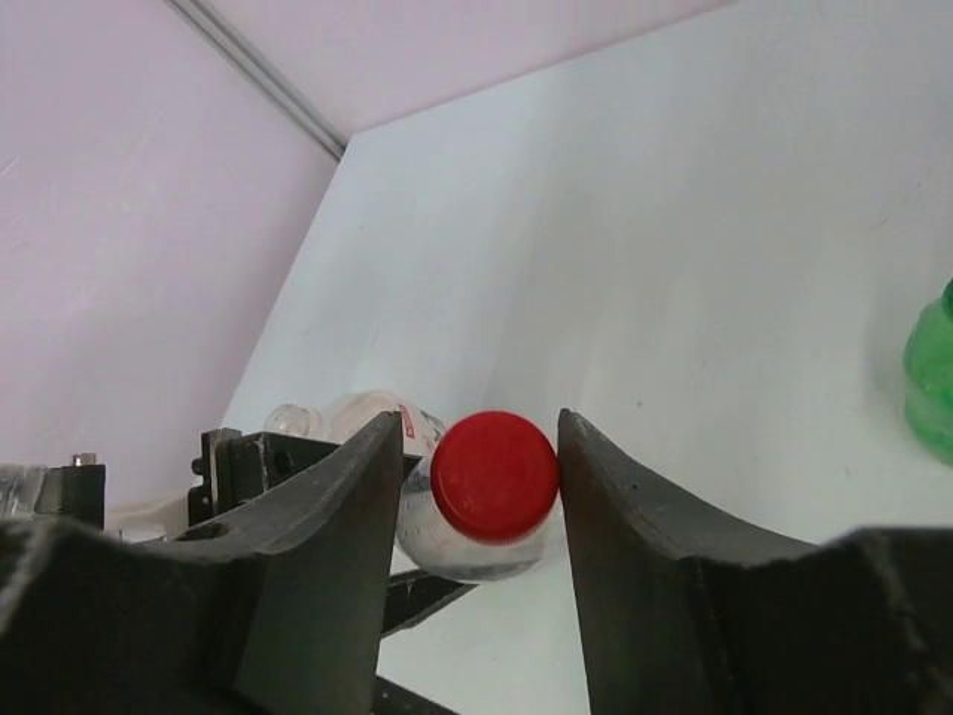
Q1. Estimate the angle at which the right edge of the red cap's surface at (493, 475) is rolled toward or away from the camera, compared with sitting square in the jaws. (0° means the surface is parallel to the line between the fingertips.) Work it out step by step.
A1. Normal (right, down, forward): (-0.03, -0.33, -0.94)
Line between the fingertips: (1.00, -0.01, -0.02)
Result: 1° toward the camera

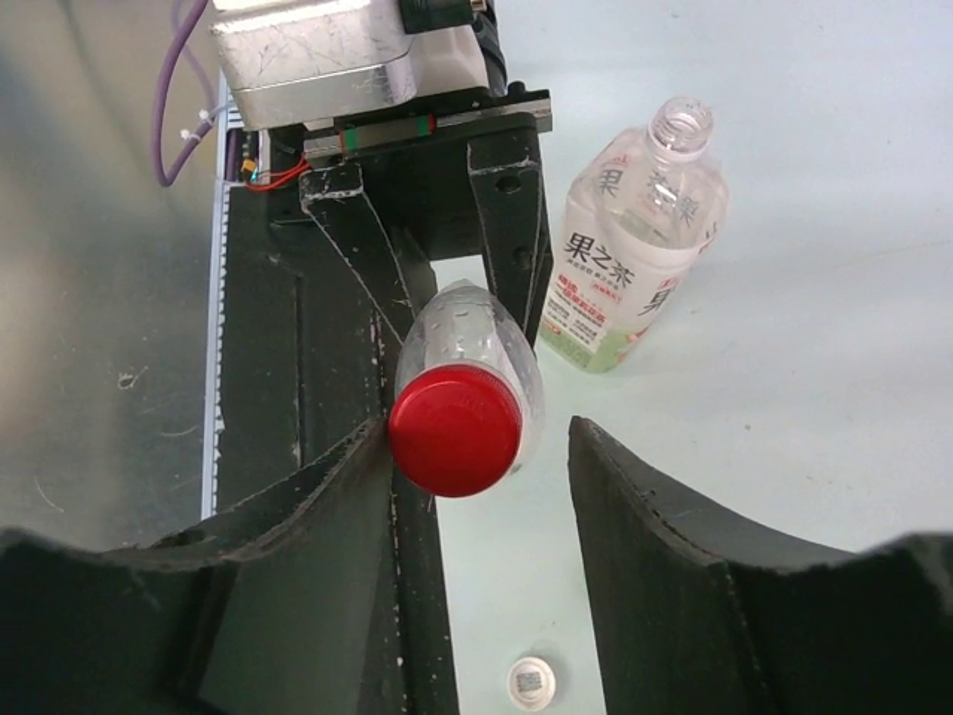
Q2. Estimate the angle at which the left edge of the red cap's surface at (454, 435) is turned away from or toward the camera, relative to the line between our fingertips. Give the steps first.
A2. Normal (right, down, forward): (-0.08, 0.20, -0.98)
Line between the fingertips: (1.00, -0.01, -0.02)
Result: 3° away from the camera

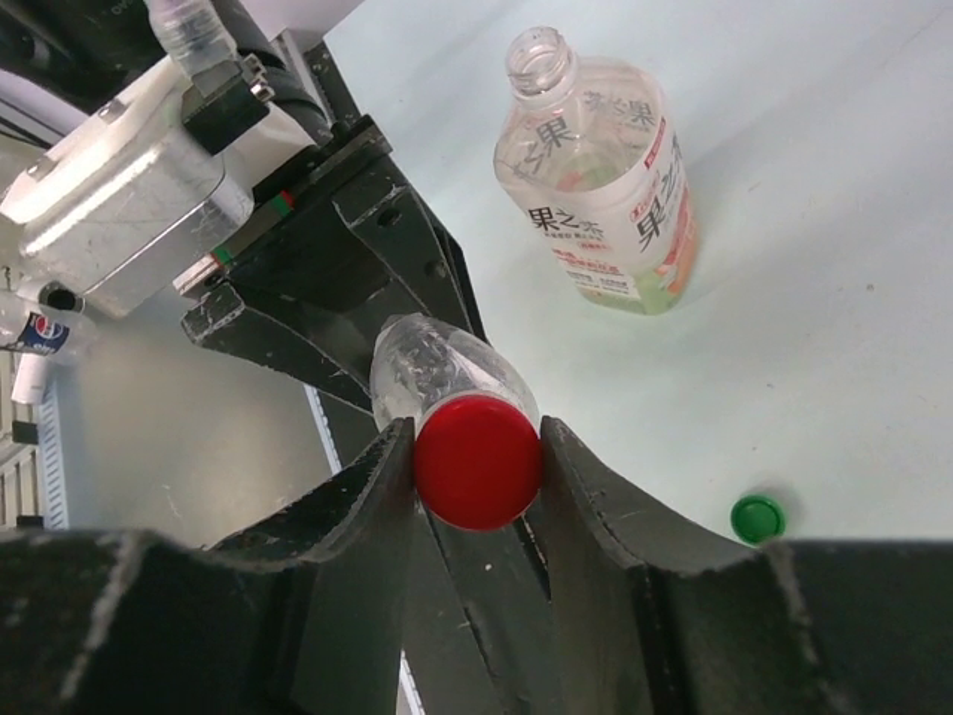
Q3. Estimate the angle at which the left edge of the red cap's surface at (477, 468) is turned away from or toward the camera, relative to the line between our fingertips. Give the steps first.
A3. Normal (right, down, forward): (0.08, 0.08, -0.99)
Line between the fingertips: (1.00, -0.01, -0.02)
Result: 6° toward the camera

